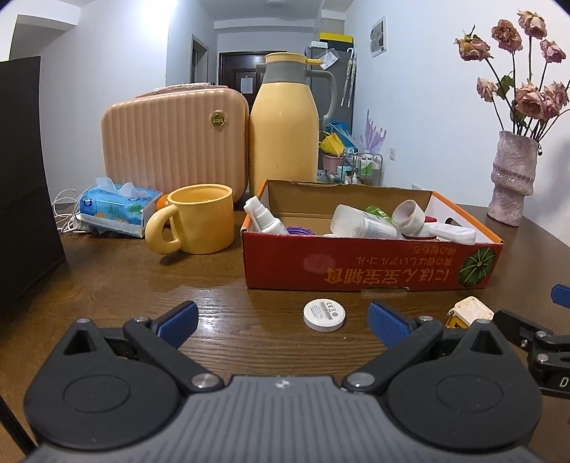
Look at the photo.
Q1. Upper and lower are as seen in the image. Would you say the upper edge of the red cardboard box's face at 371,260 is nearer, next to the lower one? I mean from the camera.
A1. yes

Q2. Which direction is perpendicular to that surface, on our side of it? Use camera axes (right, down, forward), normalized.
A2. (-0.04, 0.48, -0.88)

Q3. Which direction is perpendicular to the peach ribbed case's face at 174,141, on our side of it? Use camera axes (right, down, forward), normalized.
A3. (0.07, 0.42, -0.91)

